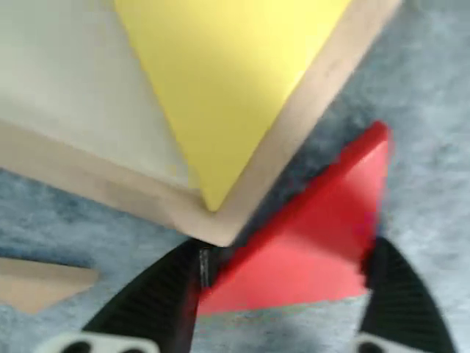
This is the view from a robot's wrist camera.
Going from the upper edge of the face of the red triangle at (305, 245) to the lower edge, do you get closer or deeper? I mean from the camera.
deeper
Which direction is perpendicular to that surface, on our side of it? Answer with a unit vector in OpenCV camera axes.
[0.04, 0.62, -0.78]
